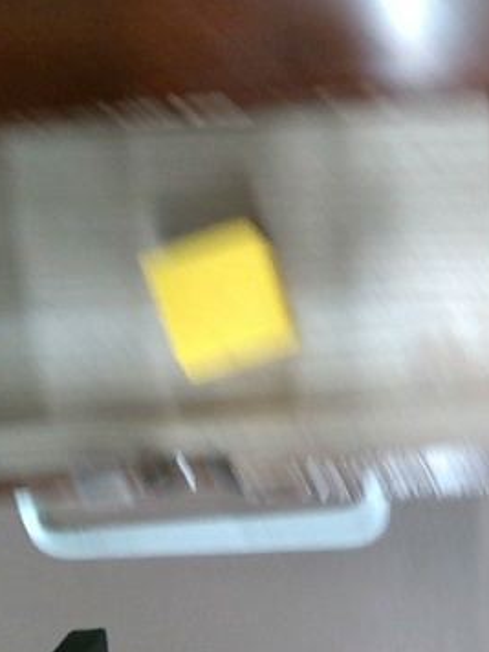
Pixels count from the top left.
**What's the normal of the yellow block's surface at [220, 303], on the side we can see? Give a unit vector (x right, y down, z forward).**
(-0.23, 0.00, -0.97)

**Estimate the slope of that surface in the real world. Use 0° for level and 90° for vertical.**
6 deg.

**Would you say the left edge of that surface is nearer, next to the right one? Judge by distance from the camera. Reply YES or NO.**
NO

